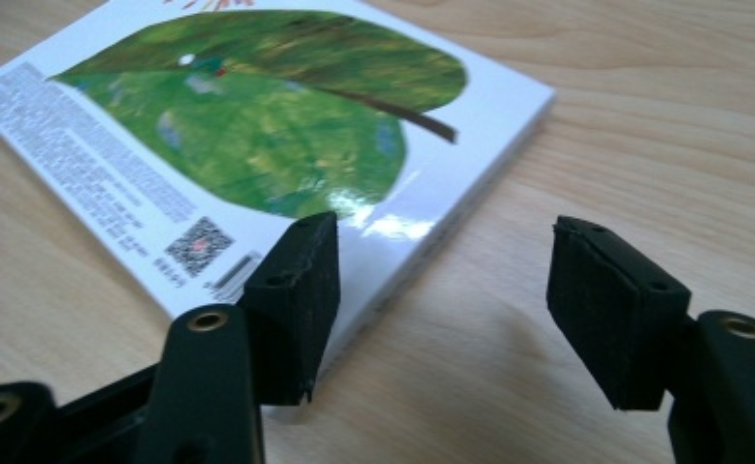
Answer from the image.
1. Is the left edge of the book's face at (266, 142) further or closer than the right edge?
further
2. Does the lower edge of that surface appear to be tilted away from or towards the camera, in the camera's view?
towards
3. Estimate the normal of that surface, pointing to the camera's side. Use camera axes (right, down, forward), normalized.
[-0.13, -0.46, -0.88]
